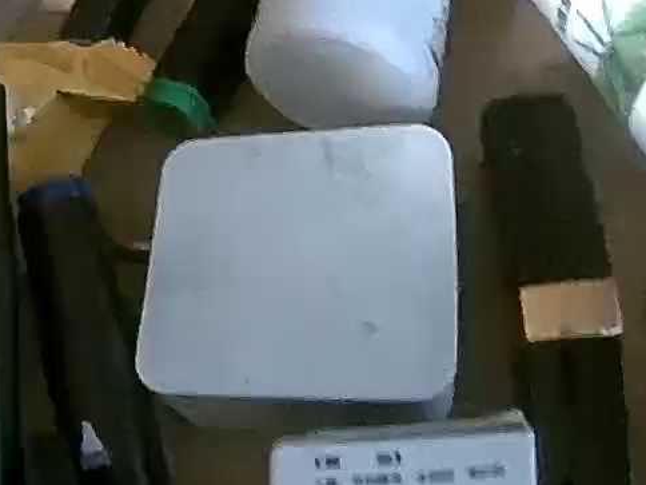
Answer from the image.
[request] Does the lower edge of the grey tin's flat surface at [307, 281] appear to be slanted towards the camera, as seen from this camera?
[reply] Yes
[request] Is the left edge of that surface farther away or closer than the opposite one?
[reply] Farther away
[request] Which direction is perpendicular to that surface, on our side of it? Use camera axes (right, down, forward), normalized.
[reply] x=-0.14, y=-0.44, z=-0.89
